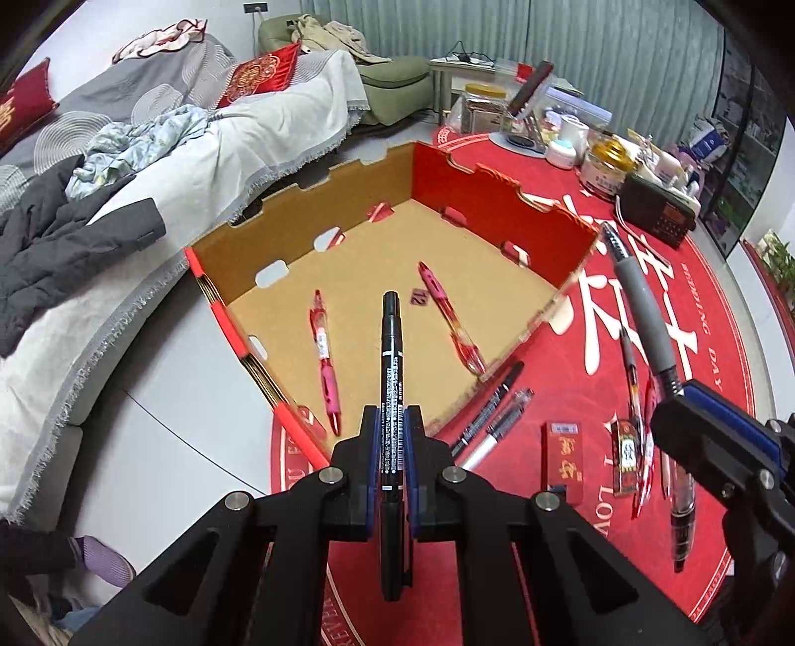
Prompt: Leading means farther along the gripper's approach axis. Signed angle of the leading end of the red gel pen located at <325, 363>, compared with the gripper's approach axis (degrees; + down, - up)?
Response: -42

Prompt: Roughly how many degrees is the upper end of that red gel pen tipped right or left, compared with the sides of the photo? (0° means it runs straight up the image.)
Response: 9 deg left

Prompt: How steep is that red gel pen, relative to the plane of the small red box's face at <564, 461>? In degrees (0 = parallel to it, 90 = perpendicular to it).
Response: 1 deg

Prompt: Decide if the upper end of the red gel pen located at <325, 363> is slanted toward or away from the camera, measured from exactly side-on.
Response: Away from the camera

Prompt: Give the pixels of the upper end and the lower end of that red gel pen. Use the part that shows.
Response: <315, 290> and <338, 436>

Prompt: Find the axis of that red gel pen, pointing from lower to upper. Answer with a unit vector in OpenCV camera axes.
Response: (-0.26, -0.79, 0.56)

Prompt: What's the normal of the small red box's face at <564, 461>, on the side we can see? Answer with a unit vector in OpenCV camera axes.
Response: (-0.03, -0.59, -0.81)

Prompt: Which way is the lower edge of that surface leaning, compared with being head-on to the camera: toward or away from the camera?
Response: Toward the camera

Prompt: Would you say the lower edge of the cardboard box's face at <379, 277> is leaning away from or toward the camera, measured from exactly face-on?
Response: Toward the camera

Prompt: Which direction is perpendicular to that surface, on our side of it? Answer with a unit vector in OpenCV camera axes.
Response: (-0.01, -0.59, -0.81)

